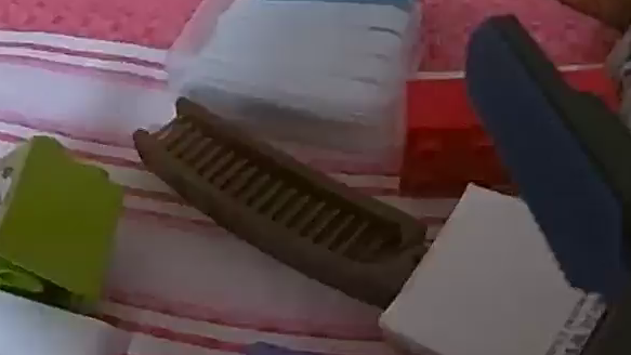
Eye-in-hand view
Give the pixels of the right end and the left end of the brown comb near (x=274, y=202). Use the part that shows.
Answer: (x=408, y=278) and (x=145, y=118)
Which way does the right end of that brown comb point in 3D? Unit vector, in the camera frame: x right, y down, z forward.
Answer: [0.80, 0.48, -0.35]
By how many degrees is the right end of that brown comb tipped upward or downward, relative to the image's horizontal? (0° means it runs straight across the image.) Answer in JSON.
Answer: {"direction": "down", "degrees": 31}
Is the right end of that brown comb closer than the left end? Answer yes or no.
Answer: yes
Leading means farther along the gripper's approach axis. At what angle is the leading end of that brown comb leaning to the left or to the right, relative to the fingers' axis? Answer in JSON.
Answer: {"direction": "left", "degrees": 44}
